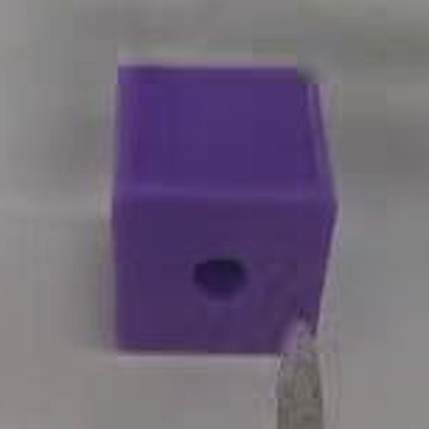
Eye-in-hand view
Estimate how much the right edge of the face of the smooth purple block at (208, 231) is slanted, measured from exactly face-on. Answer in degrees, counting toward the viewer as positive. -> -2
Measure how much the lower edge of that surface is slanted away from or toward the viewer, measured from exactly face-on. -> 37° away from the viewer
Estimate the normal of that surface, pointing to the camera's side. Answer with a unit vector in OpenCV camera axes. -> [0.03, 0.58, -0.81]
